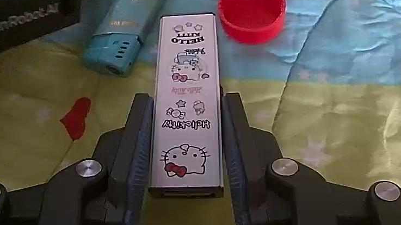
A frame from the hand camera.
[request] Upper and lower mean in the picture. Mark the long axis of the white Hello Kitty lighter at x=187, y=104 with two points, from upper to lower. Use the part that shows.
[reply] x=187, y=12 and x=188, y=195
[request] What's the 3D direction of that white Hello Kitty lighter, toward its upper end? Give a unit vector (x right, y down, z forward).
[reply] (-0.02, -0.88, 0.47)
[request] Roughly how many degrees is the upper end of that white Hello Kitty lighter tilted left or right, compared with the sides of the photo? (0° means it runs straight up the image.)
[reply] 0 deg.
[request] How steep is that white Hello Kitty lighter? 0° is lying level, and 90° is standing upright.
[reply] 4 deg.
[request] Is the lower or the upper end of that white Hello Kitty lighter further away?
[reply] The upper end.
